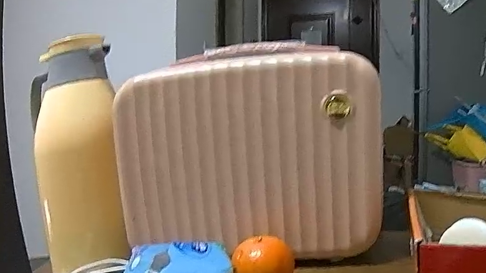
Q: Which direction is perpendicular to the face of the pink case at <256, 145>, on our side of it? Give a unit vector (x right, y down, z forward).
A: x=-0.20, y=0.08, z=-0.98
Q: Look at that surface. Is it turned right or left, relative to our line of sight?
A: left
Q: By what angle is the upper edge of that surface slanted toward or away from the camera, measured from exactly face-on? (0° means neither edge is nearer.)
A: toward by 6°
